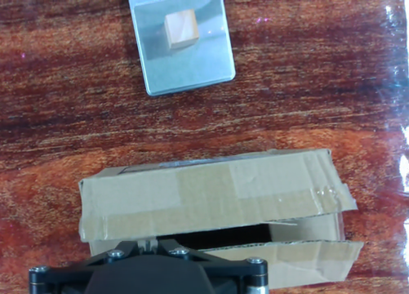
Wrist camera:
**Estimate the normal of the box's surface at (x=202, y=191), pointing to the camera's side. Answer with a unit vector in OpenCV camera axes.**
(0.03, -0.54, -0.84)

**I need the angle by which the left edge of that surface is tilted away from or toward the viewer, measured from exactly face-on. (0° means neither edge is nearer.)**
2° toward

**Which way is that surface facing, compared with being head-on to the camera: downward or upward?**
up

